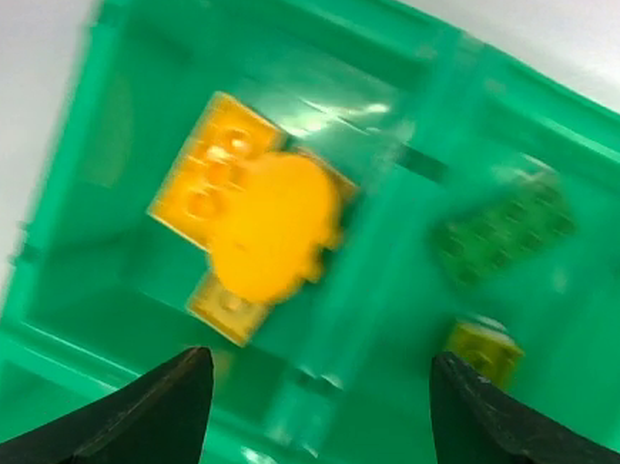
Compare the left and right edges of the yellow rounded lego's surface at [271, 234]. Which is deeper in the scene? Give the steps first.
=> Normal (right, down, forward): (-0.15, 0.11, -0.98)
Result: left
